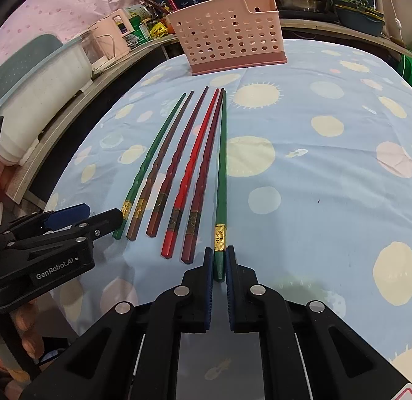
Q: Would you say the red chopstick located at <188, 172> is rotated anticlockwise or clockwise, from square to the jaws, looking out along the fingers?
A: clockwise
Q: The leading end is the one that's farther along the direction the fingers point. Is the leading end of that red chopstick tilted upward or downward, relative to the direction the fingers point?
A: up
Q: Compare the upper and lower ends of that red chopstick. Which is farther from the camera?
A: upper
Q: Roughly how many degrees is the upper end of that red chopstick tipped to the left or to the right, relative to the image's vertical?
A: 17° right
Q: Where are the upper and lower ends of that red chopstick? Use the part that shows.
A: <218, 88> and <165, 258>
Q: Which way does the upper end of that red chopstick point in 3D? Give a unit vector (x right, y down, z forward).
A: [0.19, -0.86, 0.48]
